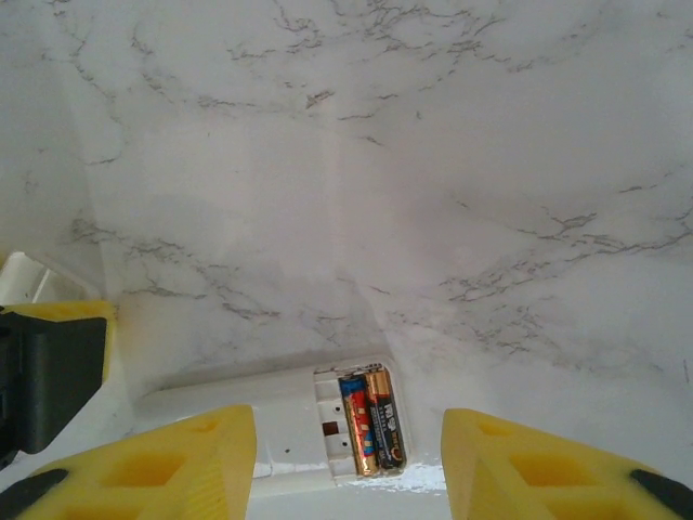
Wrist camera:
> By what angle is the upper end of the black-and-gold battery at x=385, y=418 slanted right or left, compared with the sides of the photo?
10° left.
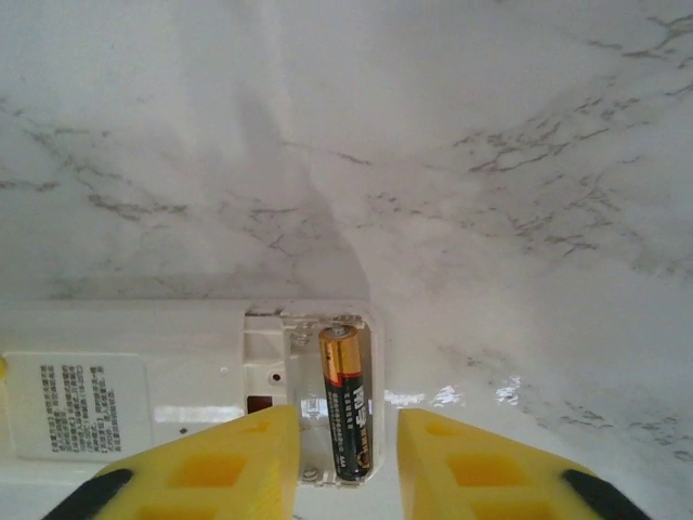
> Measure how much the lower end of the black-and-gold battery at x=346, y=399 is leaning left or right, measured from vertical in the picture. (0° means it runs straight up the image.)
6° right.
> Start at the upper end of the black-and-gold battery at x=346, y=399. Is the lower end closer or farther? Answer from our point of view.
Farther.
